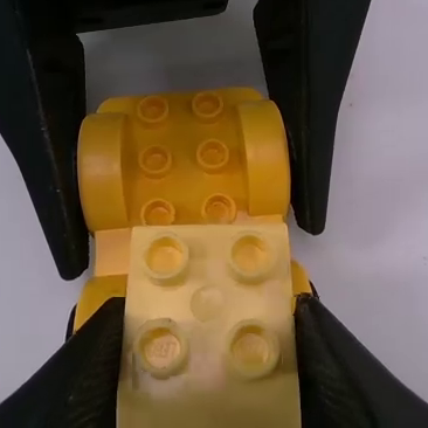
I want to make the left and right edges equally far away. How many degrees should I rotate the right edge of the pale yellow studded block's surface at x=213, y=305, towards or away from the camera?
turn it 2° away from the camera
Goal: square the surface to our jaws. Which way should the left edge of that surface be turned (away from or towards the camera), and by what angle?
turn it 1° towards the camera
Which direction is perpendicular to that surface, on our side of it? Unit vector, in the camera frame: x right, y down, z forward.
(-0.02, -0.23, -0.97)
